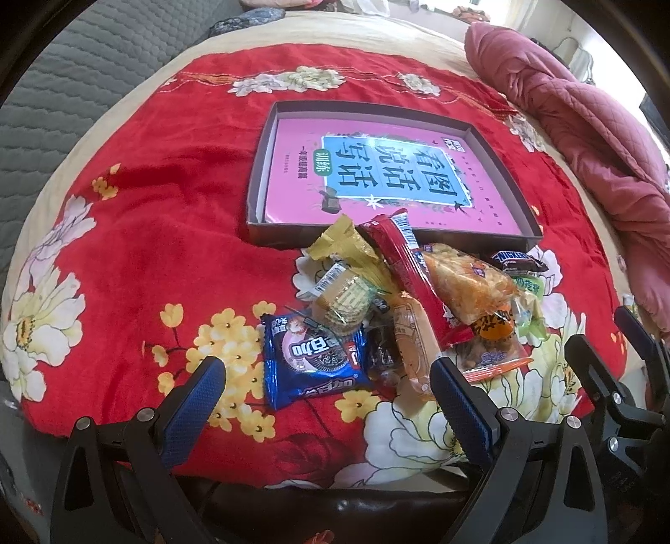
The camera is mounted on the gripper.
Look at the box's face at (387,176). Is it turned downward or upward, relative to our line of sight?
Upward

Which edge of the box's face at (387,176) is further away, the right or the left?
The right edge

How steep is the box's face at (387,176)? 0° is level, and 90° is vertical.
1 degree

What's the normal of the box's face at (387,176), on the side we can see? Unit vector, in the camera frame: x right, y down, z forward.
(0.09, -0.47, -0.88)

